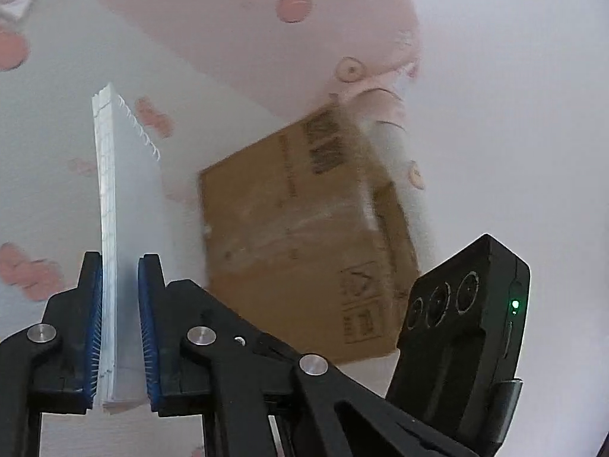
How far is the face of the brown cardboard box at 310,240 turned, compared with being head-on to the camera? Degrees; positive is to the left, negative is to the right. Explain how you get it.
Normal (right, down, forward): x=-0.45, y=-0.19, z=-0.87
Result: 26
